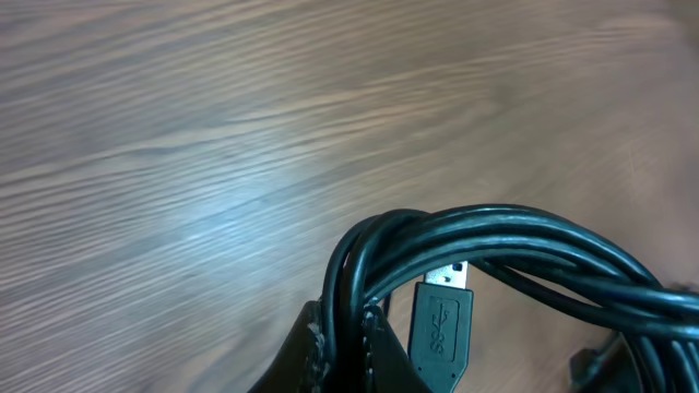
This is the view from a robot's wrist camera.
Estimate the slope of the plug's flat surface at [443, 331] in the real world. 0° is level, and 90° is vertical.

22°

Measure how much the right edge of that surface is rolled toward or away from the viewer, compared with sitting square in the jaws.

0°

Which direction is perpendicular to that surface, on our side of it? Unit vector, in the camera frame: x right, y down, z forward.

(-0.01, -0.17, -0.99)

